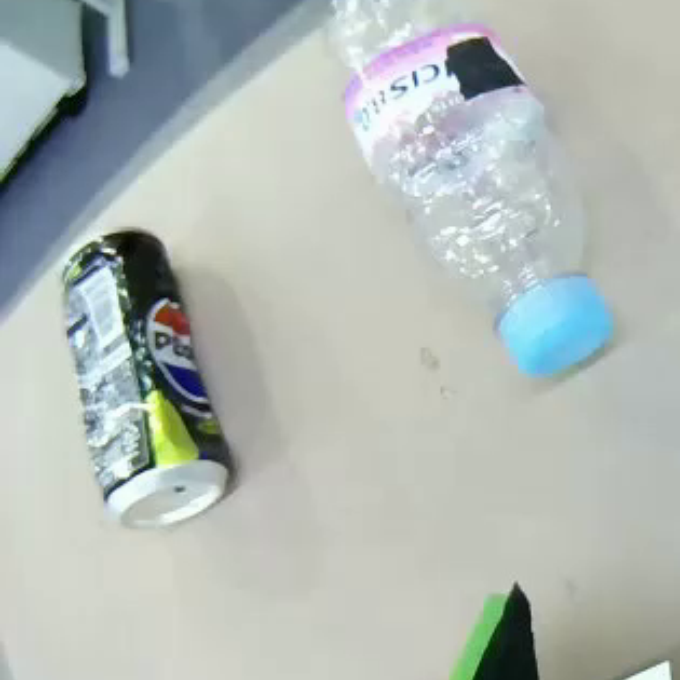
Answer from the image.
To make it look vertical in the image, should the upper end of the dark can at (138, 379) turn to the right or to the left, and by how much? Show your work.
Ends: upper (113, 233); lower (175, 522)
Result: turn it right by 12°
